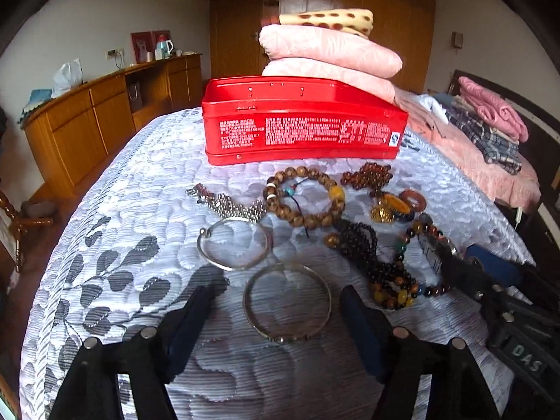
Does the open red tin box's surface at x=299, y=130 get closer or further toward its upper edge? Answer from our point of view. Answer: closer
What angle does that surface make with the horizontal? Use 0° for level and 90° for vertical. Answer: 90°
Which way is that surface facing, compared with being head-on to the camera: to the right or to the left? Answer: right
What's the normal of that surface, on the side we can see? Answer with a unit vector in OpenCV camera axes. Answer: [0.23, 0.64, -0.73]
